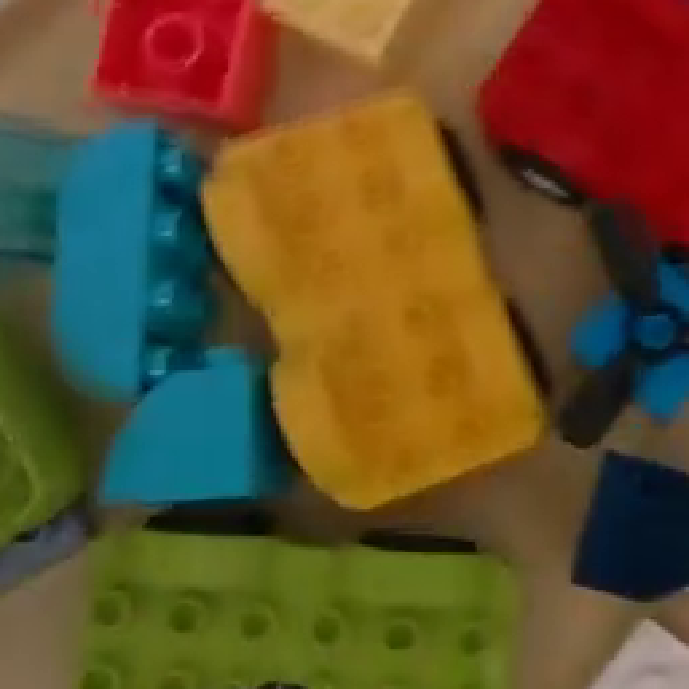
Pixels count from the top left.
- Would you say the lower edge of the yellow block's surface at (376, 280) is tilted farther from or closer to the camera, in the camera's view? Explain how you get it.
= Normal (right, down, forward): [-0.23, -0.14, -0.96]
Result: Closer.
